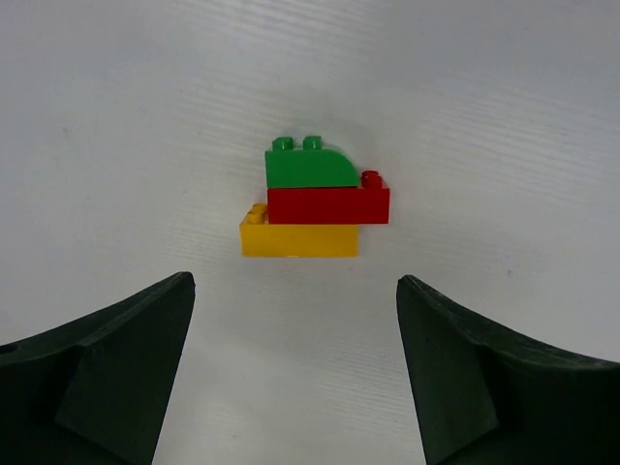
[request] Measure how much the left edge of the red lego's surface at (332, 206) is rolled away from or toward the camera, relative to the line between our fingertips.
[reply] Away by 2°.
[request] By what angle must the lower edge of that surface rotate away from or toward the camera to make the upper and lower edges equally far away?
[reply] Turn it toward the camera by 13°.
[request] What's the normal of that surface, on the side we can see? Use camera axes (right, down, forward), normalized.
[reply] x=-0.02, y=0.28, z=-0.96
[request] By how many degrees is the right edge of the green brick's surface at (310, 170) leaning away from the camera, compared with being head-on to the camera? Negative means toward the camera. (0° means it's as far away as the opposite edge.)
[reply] -1
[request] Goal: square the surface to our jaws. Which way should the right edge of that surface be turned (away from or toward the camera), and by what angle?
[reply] Turn it away from the camera by 1°.
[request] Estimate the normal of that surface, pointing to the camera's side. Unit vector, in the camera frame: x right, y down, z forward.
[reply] x=-0.02, y=0.29, z=-0.96
